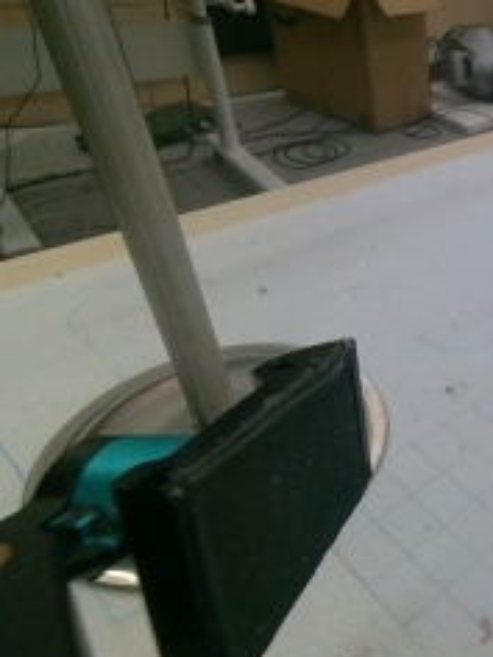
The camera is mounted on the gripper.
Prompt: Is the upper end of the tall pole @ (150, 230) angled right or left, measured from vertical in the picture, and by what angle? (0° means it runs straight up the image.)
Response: Left by 19 degrees

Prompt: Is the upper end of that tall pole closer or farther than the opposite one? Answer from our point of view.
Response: Closer

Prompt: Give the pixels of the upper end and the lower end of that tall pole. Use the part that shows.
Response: (68, 0) and (216, 420)

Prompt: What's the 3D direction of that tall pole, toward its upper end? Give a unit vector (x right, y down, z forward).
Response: x=-0.20, y=-0.82, z=-0.54

